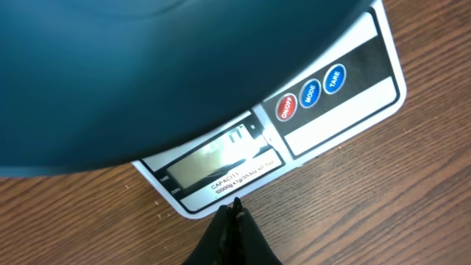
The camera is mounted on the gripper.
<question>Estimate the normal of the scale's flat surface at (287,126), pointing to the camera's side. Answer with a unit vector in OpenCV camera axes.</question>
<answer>x=0.08, y=0.39, z=-0.92</answer>
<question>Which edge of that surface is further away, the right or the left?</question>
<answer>right</answer>
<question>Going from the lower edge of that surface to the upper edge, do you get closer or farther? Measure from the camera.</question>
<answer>closer</answer>
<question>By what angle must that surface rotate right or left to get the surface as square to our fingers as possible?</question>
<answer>turn it left by 5 degrees</answer>
